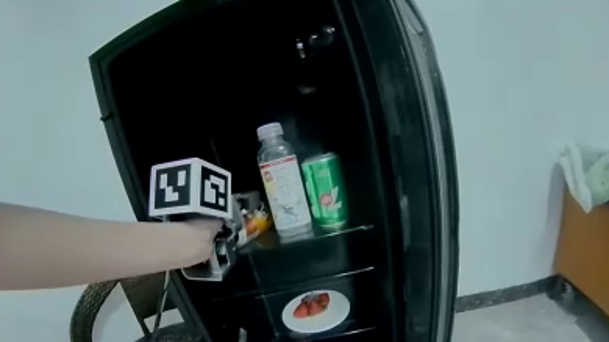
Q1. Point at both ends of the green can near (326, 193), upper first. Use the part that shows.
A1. (317, 156) and (334, 230)

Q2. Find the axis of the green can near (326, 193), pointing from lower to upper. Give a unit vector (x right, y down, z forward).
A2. [-0.24, -0.97, 0.04]

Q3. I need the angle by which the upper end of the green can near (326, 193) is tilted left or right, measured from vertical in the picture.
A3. Left by 12 degrees

